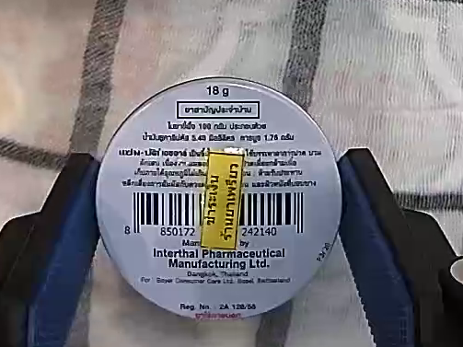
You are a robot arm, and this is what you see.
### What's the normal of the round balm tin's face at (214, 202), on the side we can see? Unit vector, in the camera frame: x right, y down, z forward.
x=0.03, y=0.08, z=-1.00

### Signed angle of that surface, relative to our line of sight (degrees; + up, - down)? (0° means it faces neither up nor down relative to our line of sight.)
-8

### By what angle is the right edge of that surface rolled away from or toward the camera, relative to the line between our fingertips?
0 deg

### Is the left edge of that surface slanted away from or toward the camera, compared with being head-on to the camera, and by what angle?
0 deg

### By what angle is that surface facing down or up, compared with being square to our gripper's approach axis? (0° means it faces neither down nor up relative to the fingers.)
26 deg up

